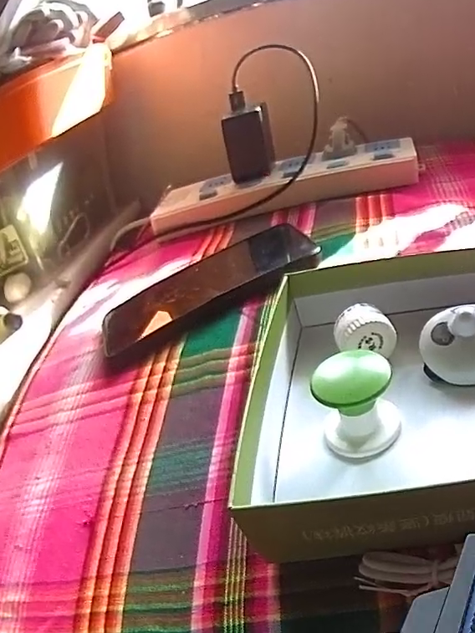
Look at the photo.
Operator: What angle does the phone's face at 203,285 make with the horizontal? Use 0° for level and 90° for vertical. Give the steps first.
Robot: Normal (right, down, forward): (-0.33, -0.81, -0.48)
Up: (-0.32, -0.81, -0.49)
Result: 1 degree
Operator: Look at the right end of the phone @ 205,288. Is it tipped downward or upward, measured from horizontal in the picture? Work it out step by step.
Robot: Ends: right 315,236; left 101,349
Result: Up
